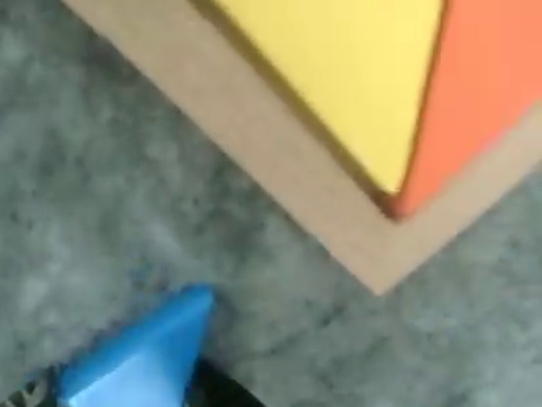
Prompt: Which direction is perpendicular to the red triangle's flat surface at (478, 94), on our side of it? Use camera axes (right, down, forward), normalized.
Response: x=0.35, y=0.42, z=-0.84

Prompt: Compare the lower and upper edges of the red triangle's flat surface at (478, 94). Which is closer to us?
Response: The upper edge

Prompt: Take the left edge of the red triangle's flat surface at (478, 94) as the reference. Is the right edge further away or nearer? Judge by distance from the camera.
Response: Further away

